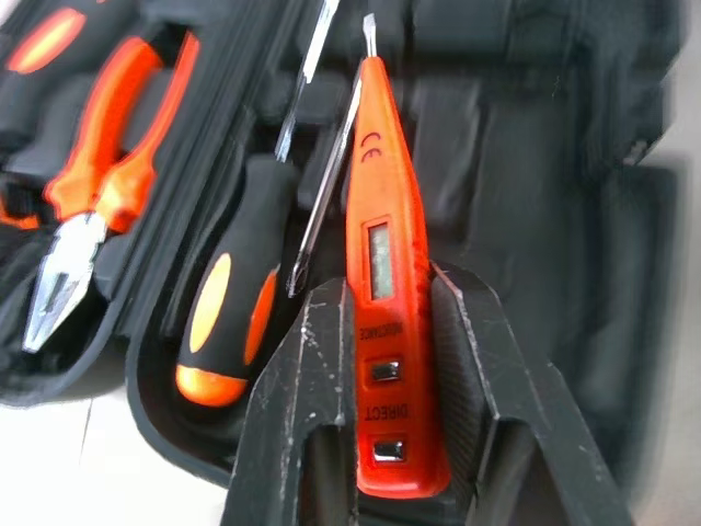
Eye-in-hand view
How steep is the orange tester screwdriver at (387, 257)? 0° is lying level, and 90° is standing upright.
1°
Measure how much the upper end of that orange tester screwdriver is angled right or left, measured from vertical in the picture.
3° left
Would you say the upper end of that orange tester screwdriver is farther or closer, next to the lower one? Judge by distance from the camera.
farther
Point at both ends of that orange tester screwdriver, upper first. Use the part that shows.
(374, 14) and (400, 497)
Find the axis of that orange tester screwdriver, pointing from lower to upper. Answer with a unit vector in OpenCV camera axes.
x=-0.02, y=-0.92, z=0.38
